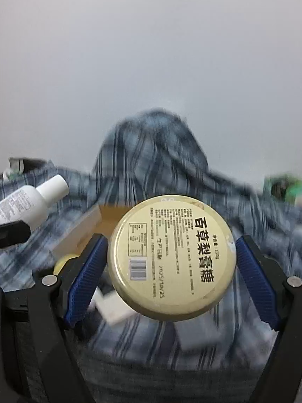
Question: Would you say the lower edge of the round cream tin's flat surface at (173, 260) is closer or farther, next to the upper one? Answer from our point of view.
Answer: Closer

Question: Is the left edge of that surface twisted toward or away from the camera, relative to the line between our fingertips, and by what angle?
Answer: 0 degrees

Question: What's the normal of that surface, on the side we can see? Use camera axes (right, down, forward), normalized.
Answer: [-0.06, -0.46, -0.88]

